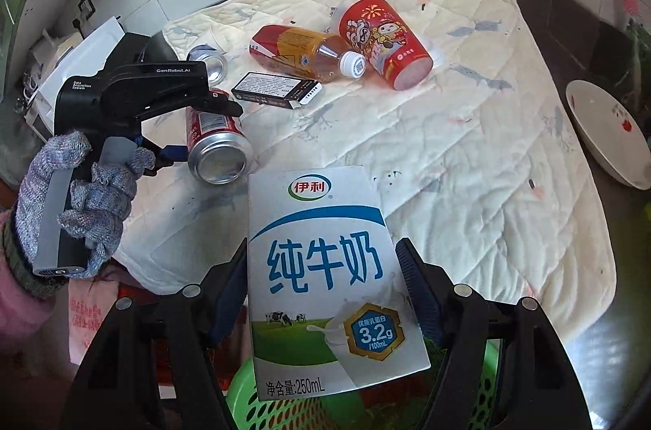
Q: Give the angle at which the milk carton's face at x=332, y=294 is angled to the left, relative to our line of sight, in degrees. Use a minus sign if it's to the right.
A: -6
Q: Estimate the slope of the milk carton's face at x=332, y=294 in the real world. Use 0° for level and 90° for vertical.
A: 18 degrees
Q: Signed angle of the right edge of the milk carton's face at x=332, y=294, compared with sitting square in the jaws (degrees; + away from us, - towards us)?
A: 4
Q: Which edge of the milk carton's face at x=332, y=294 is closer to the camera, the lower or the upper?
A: lower
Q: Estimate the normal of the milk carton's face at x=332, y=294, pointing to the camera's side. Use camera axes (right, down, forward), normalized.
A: (0.07, -0.51, -0.86)
